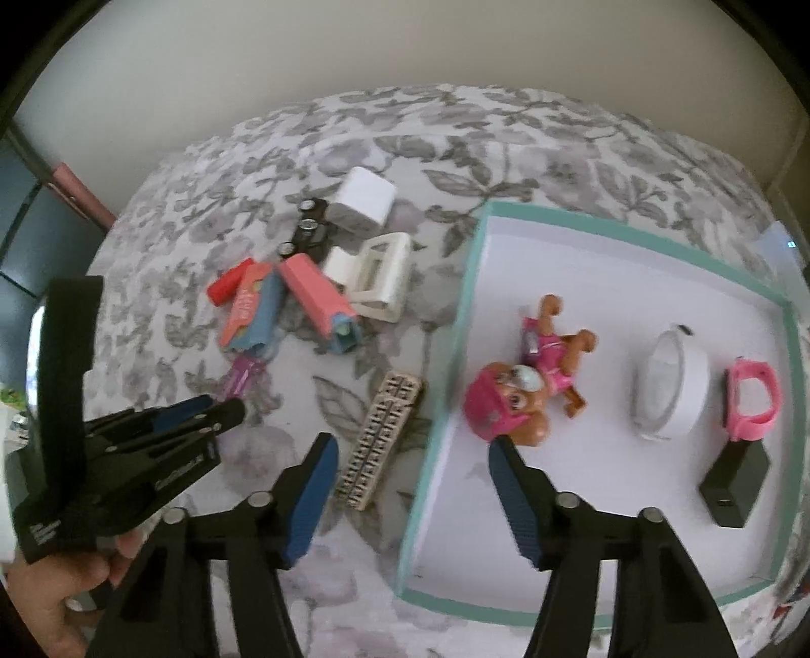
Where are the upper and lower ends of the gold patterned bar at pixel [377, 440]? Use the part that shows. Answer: [406, 372] and [348, 507]
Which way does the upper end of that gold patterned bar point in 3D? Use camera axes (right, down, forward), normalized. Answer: x=0.39, y=-0.88, z=0.27
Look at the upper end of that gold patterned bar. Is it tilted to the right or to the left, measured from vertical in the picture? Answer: to the right
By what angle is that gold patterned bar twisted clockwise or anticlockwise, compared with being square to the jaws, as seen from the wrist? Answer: 25 degrees clockwise
